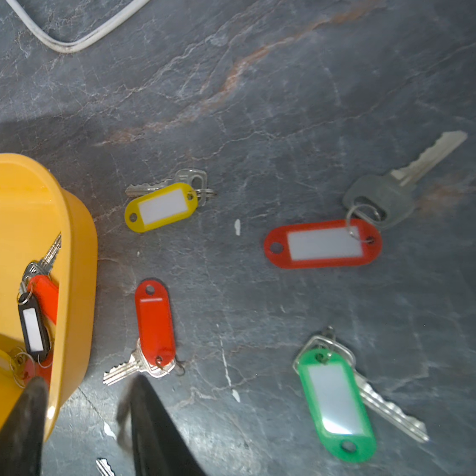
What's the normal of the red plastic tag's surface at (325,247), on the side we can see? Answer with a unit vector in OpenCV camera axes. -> [0.00, -0.01, -1.00]
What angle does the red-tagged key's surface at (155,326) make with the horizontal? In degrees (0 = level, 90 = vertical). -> 5 degrees
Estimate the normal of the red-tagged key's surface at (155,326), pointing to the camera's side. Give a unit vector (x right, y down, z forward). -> [-0.02, -0.12, -0.99]
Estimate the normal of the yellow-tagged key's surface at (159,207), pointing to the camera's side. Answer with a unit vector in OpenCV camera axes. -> [-0.03, -0.01, -1.00]
